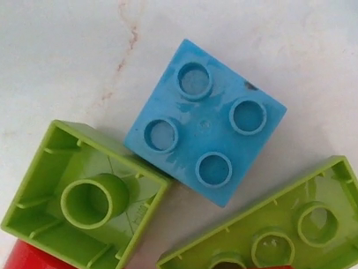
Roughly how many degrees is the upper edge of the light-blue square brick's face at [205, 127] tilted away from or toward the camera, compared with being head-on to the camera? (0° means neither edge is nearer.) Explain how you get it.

Normal (right, down, forward): x=-0.12, y=-0.03, z=-0.99
Result: 3 degrees away

